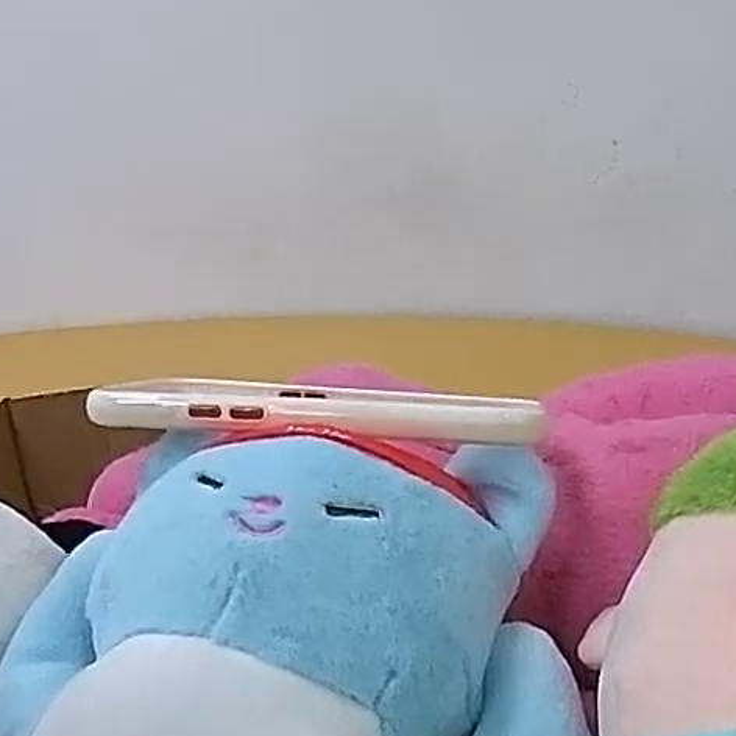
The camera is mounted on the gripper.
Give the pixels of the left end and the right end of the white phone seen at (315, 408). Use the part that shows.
(86, 402) and (544, 427)

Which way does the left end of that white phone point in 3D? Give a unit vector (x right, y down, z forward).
x=-0.98, y=-0.07, z=0.20

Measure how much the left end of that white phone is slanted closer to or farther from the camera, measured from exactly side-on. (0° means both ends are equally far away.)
15° farther from the camera

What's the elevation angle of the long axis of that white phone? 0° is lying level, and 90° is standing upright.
3°

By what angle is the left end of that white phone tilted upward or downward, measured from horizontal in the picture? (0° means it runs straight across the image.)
3° upward

